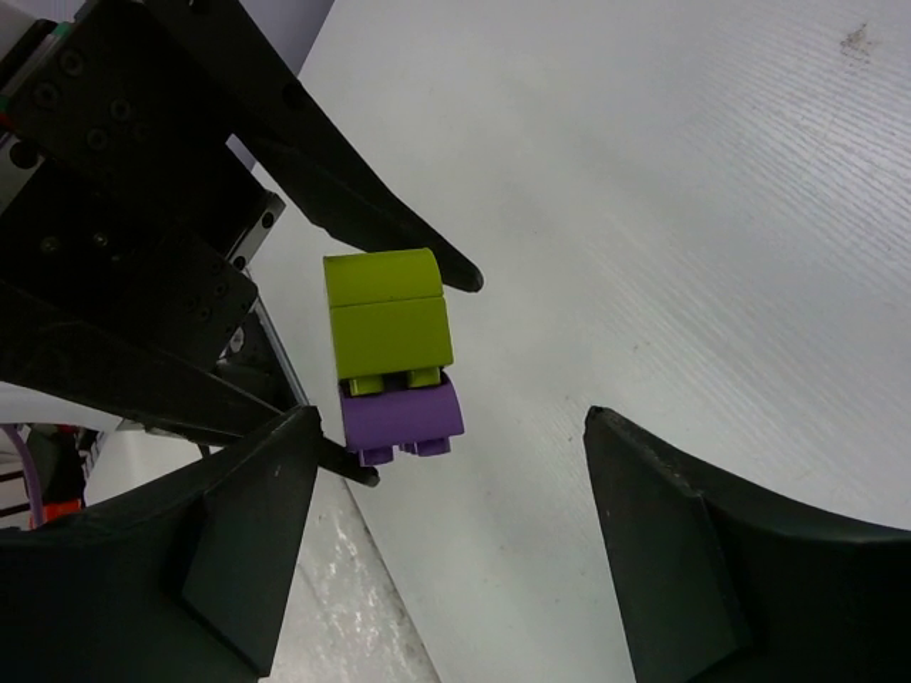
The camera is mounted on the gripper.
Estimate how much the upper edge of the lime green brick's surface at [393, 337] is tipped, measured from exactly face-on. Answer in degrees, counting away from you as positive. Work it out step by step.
Normal (right, down, forward): (0.16, -0.11, -0.98)
Result: 7
